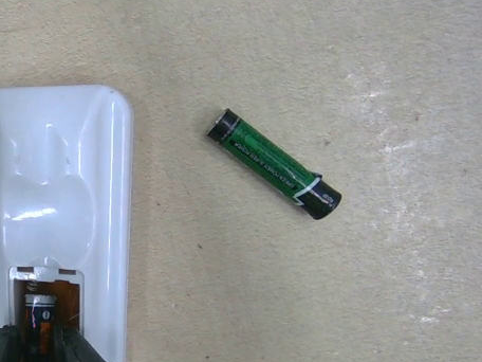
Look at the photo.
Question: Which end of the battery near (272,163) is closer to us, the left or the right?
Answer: Left

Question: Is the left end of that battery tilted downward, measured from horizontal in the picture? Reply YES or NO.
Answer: NO

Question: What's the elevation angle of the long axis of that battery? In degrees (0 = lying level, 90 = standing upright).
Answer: 2°

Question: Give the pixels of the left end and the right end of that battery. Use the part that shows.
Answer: (216,121) and (333,209)

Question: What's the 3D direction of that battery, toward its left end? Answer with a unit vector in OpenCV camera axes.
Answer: [-0.76, -0.62, -0.18]

